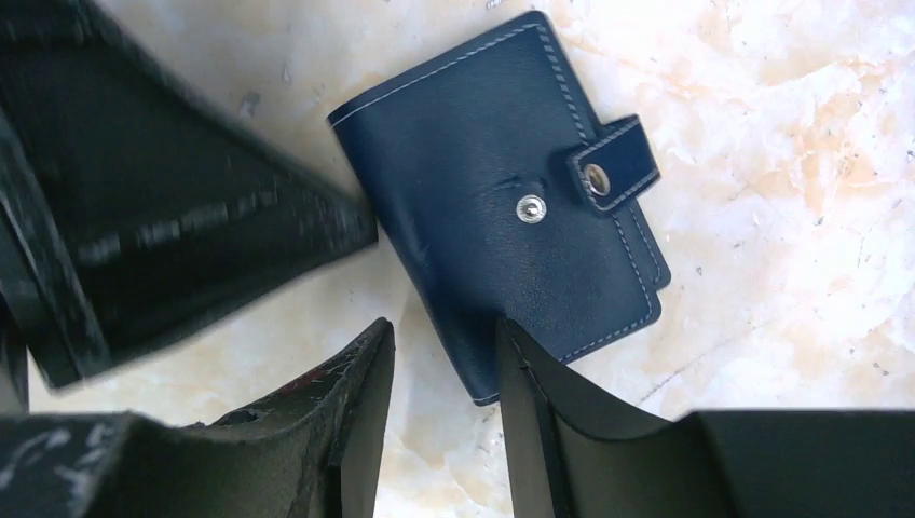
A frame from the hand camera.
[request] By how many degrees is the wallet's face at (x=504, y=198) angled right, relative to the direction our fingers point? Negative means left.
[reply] 5
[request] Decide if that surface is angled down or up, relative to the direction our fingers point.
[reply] Up.
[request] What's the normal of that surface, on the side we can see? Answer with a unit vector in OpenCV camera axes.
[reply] (0.07, 0.10, -0.99)
